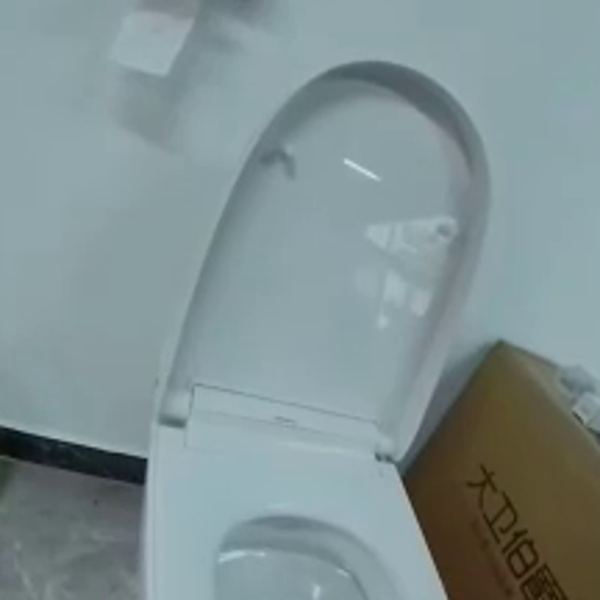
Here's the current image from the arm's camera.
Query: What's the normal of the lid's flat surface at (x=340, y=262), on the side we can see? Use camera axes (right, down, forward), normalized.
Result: [0.22, 0.20, -0.96]
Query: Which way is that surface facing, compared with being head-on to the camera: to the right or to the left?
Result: right
